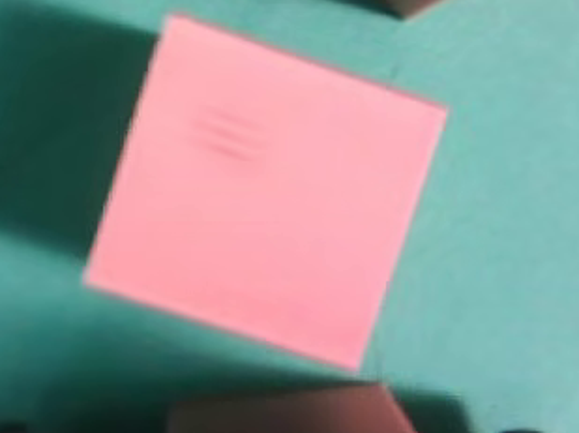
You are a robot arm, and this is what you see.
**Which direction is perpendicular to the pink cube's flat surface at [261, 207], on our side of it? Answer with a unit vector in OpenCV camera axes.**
x=0.08, y=0.07, z=-0.99

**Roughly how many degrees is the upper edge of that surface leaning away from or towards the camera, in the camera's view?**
Towards the camera by 3°.

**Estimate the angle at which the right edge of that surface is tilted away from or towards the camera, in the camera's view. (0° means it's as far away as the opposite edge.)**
Away from the camera by 3°.

